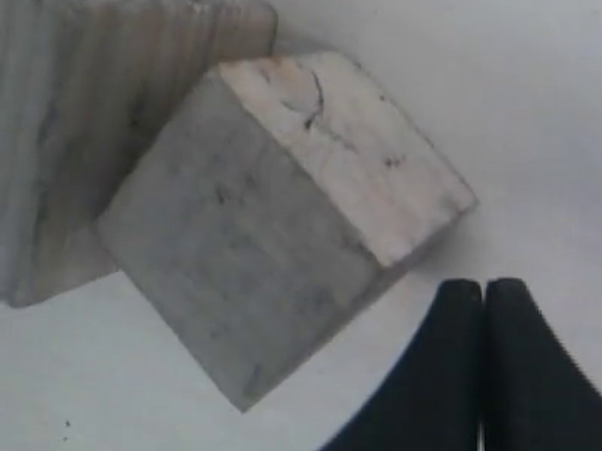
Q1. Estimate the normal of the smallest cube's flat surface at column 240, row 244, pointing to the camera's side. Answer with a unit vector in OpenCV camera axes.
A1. [-0.54, 0.27, -0.80]

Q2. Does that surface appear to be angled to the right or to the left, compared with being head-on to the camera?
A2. left

